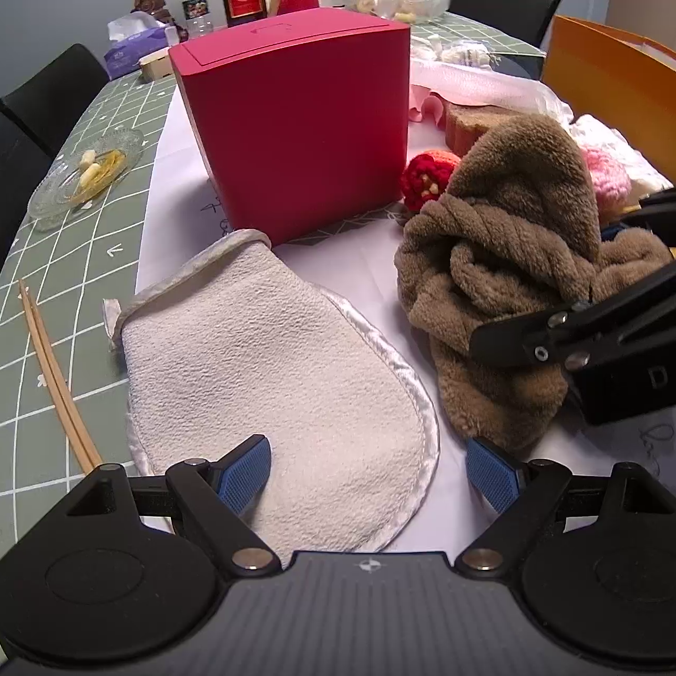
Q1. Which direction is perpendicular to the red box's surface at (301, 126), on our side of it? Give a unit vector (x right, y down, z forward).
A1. x=0.43, y=0.72, z=-0.54

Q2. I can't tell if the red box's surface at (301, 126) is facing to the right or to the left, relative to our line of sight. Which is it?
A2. Right.

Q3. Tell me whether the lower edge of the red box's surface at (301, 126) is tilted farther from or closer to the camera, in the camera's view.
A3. Farther.

